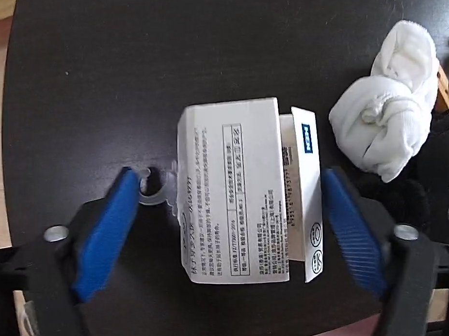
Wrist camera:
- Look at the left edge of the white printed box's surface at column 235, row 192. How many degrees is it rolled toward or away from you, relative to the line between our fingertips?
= Away by 7 degrees
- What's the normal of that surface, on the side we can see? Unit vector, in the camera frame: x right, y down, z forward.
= [-0.13, -0.03, -0.99]
